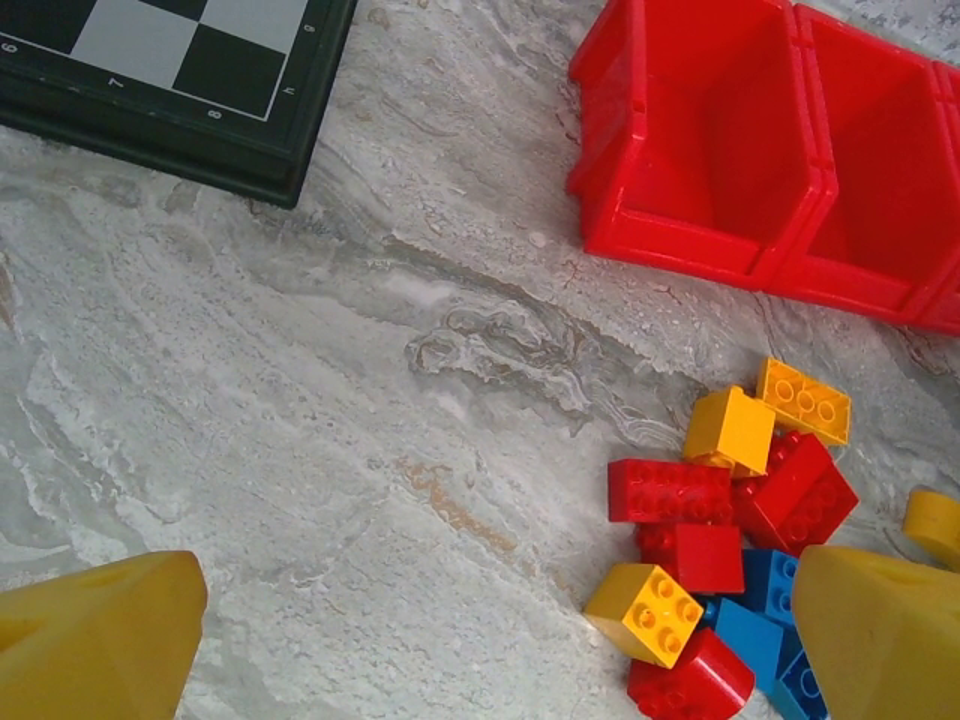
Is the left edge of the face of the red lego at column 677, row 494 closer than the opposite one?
yes

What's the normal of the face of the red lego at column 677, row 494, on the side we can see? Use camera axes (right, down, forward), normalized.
x=0.23, y=-0.30, z=-0.93

